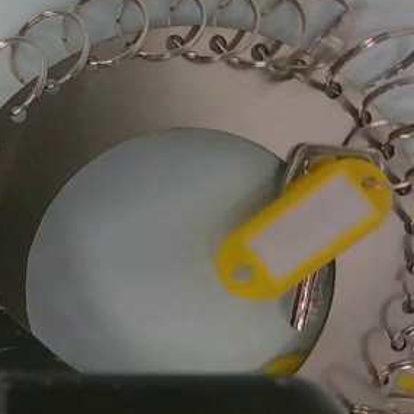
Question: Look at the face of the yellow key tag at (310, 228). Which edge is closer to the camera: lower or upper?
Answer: The upper edge.

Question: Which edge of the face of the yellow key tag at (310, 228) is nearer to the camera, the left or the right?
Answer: The left edge.

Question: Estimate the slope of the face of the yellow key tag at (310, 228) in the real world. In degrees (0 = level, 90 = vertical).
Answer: 4 degrees.

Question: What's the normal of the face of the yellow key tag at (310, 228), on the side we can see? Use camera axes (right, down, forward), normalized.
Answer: (0.28, 0.14, -0.95)

